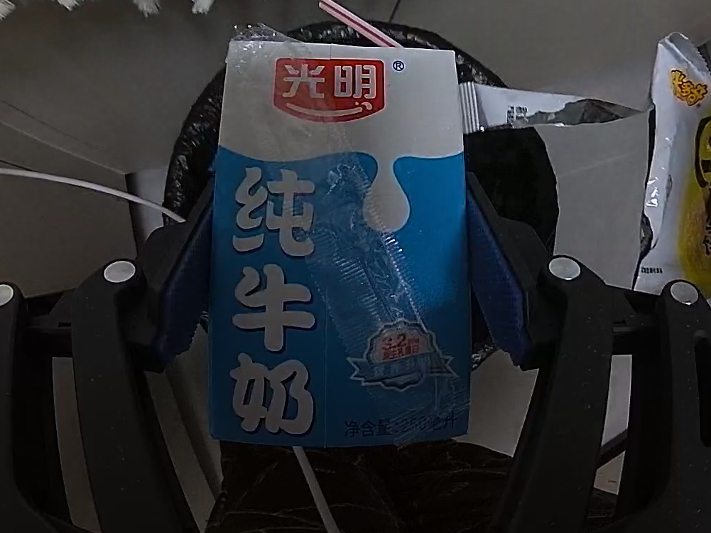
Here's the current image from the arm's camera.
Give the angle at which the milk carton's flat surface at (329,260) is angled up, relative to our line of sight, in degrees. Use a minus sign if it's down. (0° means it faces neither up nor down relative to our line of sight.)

2

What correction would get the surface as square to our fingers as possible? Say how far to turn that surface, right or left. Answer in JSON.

{"turn": "left", "degrees": 4}

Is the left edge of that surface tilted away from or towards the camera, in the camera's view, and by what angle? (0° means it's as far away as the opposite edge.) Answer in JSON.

{"direction": "towards", "degrees": 3}

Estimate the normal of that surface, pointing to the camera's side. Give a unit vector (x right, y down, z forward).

x=0.10, y=-0.03, z=-0.99

